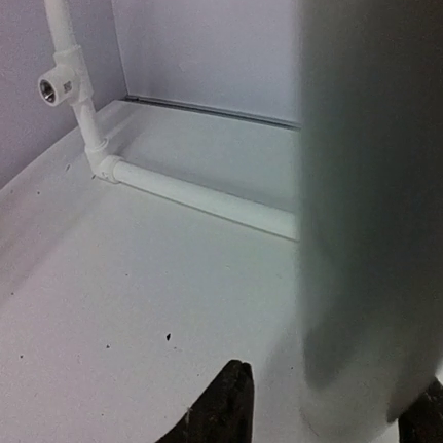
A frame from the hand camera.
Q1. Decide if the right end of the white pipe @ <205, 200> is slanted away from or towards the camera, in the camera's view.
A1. towards the camera

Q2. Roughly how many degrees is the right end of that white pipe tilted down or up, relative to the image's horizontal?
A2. down by 18°

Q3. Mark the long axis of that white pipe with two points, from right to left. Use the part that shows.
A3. <299, 229> and <113, 169>

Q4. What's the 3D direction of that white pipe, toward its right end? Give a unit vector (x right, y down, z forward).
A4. [0.87, 0.29, -0.39]

